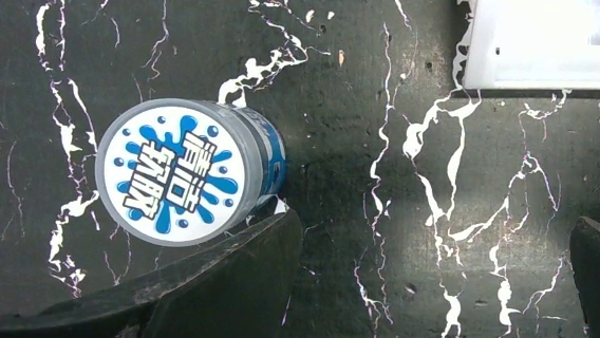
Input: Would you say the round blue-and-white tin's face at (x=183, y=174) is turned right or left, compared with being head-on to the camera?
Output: left
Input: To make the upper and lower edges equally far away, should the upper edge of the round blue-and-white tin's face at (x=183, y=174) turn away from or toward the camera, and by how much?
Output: turn it away from the camera by 7 degrees
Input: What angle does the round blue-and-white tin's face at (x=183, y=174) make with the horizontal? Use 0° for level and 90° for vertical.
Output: 1 degree
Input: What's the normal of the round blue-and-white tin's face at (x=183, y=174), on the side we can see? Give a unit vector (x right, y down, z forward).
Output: [-0.18, 0.09, -0.98]
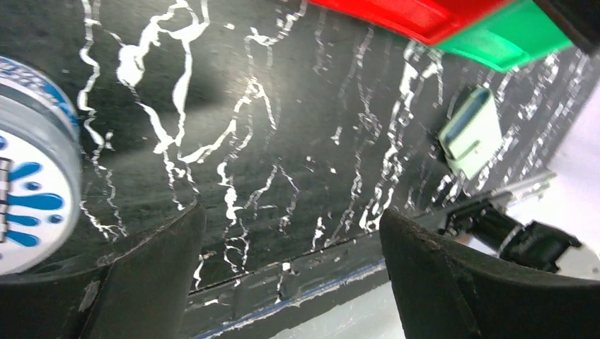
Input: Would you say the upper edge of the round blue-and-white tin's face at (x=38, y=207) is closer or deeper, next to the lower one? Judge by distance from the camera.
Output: closer
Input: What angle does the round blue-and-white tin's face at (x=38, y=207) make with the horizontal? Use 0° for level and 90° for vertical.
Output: 1 degree
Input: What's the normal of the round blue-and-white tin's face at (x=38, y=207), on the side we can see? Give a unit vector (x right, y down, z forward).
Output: [0.51, 0.46, -0.72]
